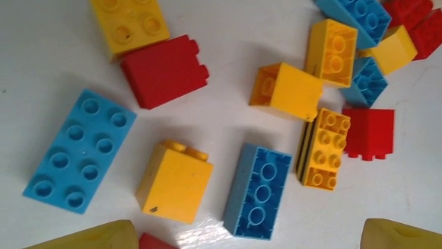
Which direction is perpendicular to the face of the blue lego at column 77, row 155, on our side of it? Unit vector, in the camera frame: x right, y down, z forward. [0.40, 0.05, -0.92]
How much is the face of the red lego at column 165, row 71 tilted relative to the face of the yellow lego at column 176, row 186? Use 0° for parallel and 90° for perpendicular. 2°
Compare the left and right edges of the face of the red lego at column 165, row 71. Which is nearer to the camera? The left edge
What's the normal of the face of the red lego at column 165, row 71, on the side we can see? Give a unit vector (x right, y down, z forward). [0.37, 0.08, -0.92]
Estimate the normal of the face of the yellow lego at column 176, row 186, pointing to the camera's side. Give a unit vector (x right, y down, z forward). [0.38, 0.05, -0.92]
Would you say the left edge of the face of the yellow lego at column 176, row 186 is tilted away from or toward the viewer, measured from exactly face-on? Toward the viewer
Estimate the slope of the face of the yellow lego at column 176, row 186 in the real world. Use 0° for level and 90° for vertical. 1°
